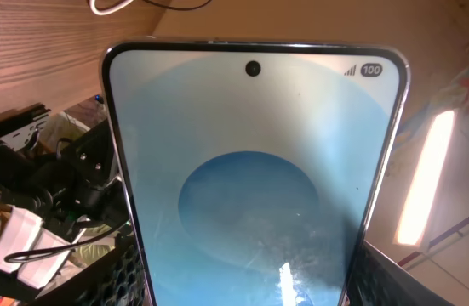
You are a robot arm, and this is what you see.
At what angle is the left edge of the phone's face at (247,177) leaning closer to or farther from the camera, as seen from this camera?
2 degrees farther.

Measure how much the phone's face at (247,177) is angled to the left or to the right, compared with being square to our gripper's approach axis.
2 degrees left.

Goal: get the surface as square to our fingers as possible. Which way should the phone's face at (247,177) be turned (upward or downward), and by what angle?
Turn it 1 degree down.

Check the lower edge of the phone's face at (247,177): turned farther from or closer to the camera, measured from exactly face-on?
Farther.

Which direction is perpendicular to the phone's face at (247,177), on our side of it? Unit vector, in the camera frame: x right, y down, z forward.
x=-0.08, y=0.42, z=-0.90

